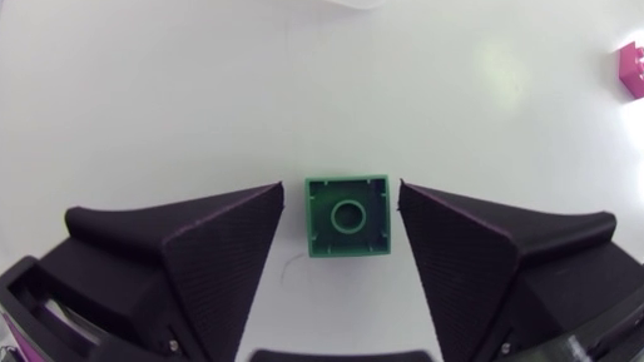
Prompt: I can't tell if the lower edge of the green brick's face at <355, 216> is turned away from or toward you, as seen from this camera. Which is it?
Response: away

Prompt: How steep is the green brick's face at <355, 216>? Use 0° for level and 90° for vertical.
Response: 5°

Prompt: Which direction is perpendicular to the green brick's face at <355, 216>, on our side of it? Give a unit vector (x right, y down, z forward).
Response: [-0.08, 0.13, -0.99]

